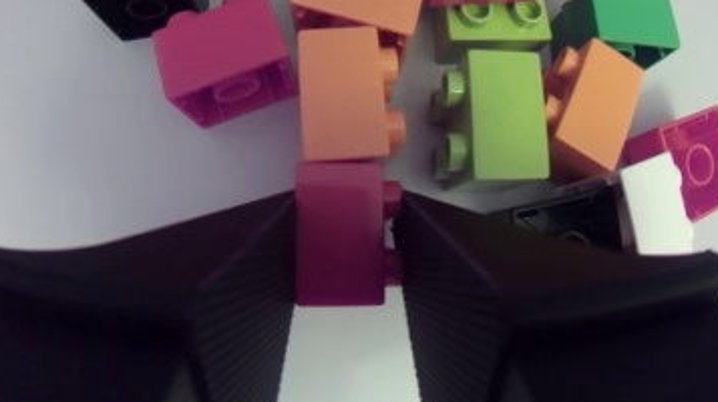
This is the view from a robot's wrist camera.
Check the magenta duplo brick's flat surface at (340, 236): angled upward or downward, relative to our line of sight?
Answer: downward
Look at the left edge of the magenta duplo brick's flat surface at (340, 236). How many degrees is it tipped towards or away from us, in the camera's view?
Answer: away from us by 4 degrees
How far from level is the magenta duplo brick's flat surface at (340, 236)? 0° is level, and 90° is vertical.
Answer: 13 degrees
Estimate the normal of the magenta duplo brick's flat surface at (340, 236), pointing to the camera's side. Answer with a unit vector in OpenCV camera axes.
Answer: x=-0.02, y=0.14, z=-0.99
